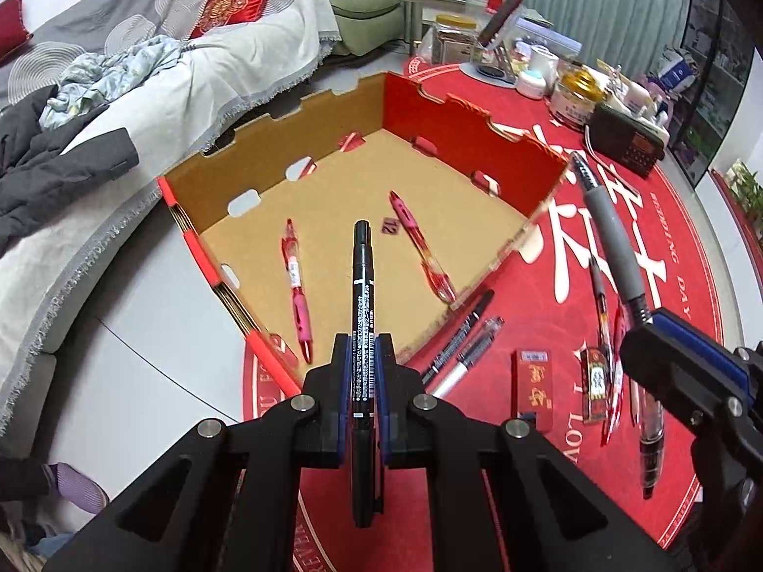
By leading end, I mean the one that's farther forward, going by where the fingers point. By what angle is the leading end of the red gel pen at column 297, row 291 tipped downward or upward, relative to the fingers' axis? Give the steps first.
Ends: upper column 287, row 219; lower column 310, row 363
Axis, lower to upper (right, down, forward): [-0.28, -0.85, 0.45]
Fingers: [-0.08, -0.32, 0.94]
Result: up by 42°
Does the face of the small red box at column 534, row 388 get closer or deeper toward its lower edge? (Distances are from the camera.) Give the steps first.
Normal (right, down, forward): [0.01, -0.49, -0.87]
Result: closer
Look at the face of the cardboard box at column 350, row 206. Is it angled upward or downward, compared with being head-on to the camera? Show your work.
Normal (right, down, forward): [0.03, -0.50, -0.87]
Result: up
